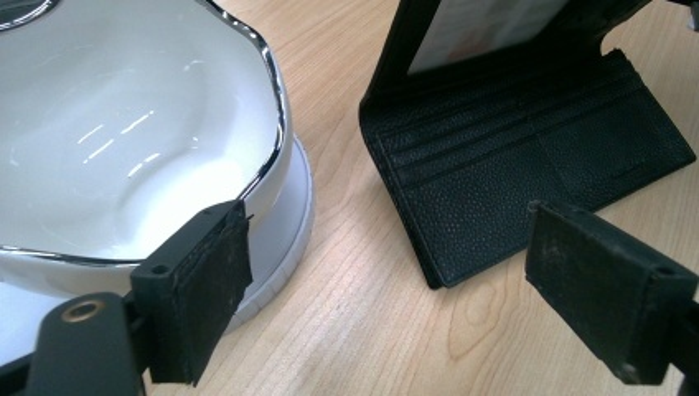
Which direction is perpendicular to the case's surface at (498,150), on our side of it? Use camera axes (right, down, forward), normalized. [0.17, -0.22, -0.96]
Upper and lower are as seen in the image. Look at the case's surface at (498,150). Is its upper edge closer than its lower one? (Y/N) N
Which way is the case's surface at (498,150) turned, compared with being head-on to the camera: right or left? right
